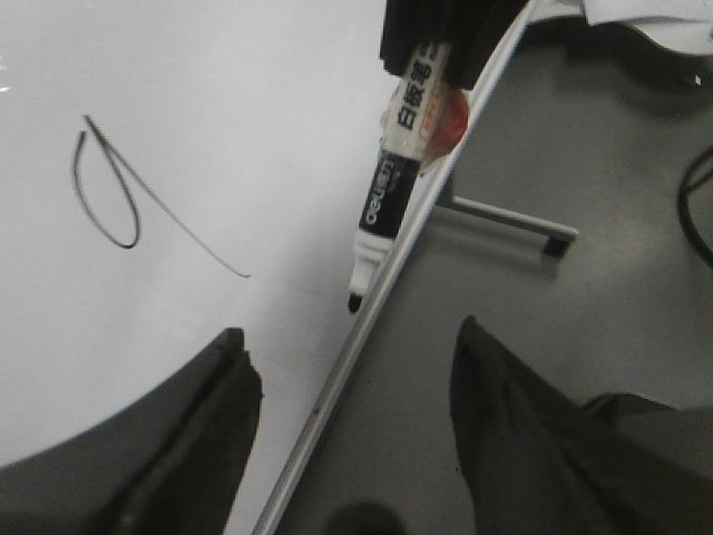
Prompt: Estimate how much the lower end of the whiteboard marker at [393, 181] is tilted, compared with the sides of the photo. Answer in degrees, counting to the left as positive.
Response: 18

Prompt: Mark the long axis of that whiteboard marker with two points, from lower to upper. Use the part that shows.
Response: [351, 311] and [438, 42]

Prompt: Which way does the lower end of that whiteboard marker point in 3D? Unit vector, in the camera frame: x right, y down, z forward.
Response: [-0.30, 0.92, 0.25]

